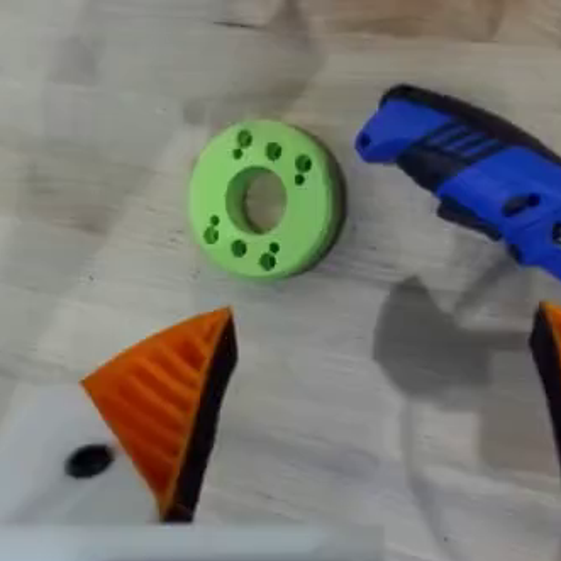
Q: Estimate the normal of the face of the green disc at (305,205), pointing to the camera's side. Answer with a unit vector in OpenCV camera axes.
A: (-0.42, 0.04, -0.91)
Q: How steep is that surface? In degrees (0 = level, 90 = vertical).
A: 0 degrees
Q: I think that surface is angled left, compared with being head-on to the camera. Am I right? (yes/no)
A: yes
